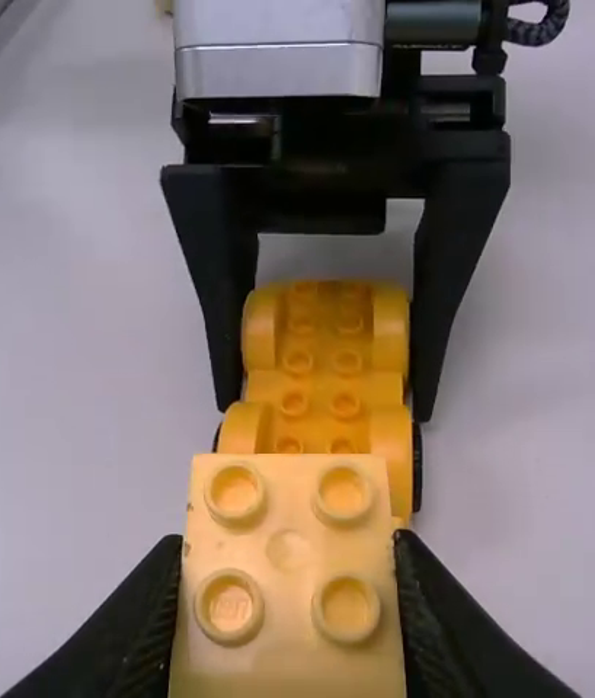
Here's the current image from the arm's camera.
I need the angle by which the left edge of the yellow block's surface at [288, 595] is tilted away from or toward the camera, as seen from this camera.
0 degrees.

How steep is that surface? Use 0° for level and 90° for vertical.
11 degrees.

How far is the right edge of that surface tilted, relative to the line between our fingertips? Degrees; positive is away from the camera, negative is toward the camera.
0

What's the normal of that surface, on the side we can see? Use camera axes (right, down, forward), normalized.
[0.02, -0.50, -0.87]

